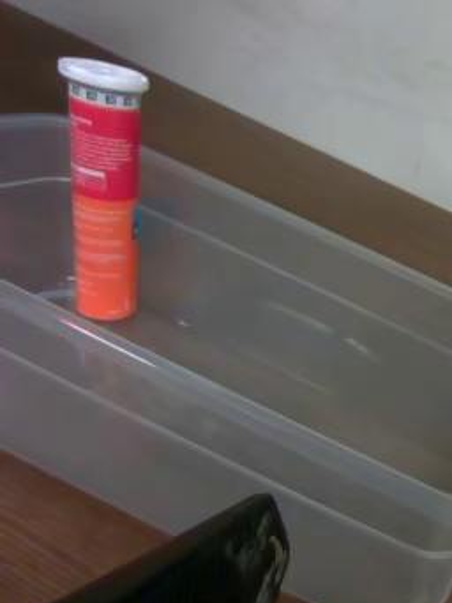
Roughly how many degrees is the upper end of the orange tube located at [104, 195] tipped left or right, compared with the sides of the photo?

0°

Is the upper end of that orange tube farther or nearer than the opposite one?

nearer

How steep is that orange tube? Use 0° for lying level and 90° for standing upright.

89°

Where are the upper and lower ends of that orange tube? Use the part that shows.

[105, 63] and [103, 319]

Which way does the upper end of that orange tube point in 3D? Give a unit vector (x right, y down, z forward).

[0.09, -0.83, -0.56]

